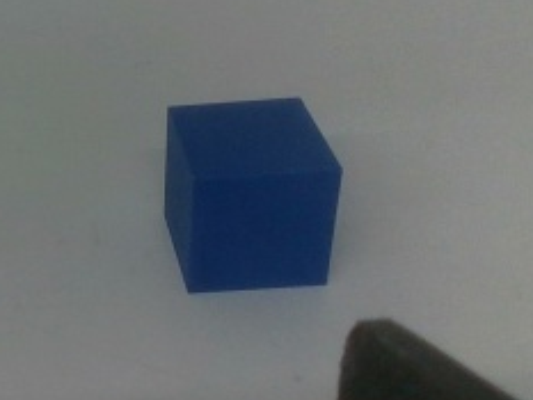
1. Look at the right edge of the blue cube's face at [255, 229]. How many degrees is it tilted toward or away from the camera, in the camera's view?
17 degrees away from the camera
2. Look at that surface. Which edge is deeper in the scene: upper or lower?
The lower edge
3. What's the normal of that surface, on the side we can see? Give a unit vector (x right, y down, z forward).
x=0.25, y=0.57, z=-0.79
